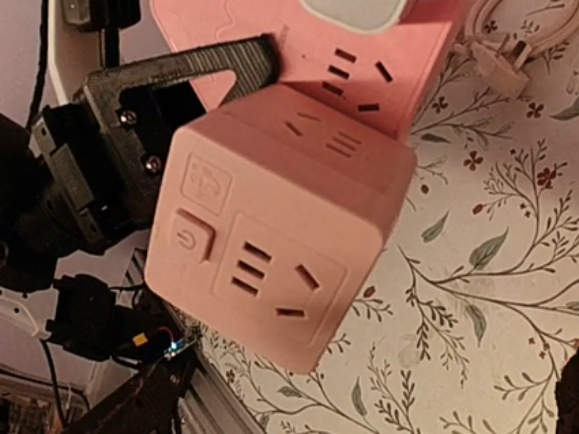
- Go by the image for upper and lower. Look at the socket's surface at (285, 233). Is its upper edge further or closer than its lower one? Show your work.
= Normal (right, down, forward): [-0.33, 0.42, -0.85]
Result: closer
